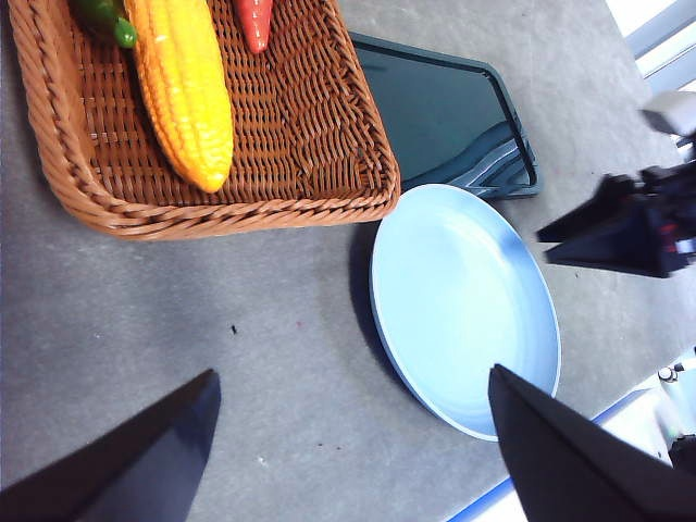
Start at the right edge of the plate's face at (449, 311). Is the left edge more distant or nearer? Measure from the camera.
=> nearer
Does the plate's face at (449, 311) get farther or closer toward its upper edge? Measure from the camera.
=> farther
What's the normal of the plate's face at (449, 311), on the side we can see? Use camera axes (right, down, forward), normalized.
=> [0.57, -0.34, -0.74]
